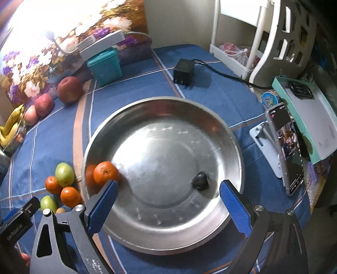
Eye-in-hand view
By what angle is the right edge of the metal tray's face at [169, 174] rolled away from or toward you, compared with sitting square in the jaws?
3 degrees toward

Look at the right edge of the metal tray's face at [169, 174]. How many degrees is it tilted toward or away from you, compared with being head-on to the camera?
2 degrees toward

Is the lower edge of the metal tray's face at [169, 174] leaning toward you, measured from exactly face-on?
yes

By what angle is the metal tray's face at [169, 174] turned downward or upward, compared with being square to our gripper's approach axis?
40 degrees up

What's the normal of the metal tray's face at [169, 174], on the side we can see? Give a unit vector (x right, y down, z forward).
[-0.05, -0.48, -0.87]

